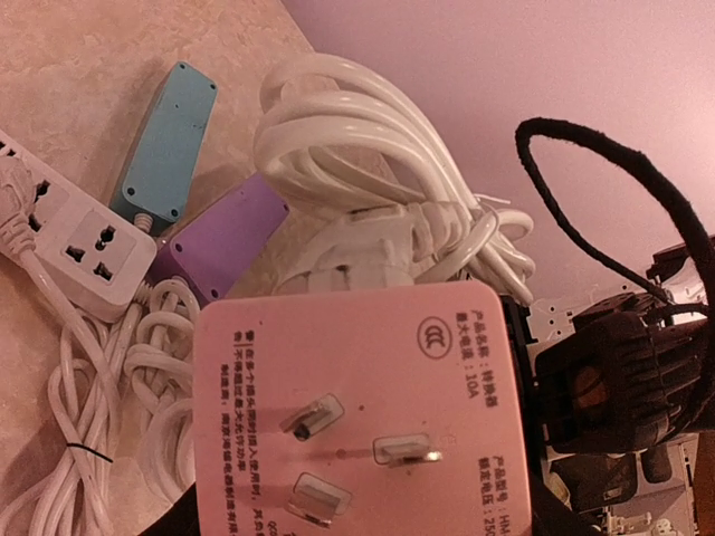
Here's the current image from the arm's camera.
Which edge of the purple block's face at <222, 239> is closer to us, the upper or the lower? Lower.
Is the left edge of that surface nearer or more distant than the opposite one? Nearer.
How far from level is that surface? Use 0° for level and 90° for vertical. 3 deg.
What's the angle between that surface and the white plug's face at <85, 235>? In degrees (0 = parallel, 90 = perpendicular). 10 deg.
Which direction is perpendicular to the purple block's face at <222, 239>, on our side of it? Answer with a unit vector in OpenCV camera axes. [0.80, -0.26, -0.54]
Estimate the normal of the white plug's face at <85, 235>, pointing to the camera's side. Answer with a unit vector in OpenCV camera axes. [0.71, -0.40, -0.58]
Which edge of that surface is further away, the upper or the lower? Upper.
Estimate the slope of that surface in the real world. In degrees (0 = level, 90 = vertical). 7 deg.
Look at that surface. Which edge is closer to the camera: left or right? Left.
